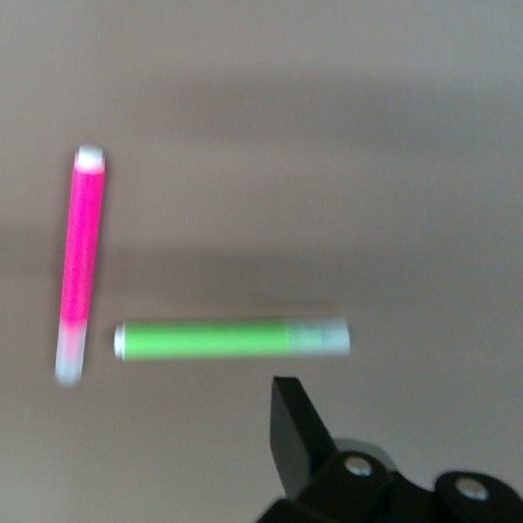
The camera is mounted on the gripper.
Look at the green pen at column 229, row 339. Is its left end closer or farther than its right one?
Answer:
closer
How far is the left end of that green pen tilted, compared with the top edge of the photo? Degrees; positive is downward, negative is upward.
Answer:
2
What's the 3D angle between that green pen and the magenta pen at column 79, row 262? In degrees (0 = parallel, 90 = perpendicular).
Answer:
81°
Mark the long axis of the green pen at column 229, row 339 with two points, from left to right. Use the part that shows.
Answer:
column 114, row 343 and column 349, row 335
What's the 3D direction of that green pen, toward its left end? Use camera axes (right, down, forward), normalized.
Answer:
(-0.98, 0.04, -0.21)
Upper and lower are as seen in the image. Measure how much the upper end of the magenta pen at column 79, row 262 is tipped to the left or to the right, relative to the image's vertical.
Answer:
5° right
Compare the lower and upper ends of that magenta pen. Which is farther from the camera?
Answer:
lower
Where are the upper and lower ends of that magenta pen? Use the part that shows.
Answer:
column 90, row 145 and column 68, row 385
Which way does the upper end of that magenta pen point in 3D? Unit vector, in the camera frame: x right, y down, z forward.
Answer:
(0.21, -0.88, -0.42)
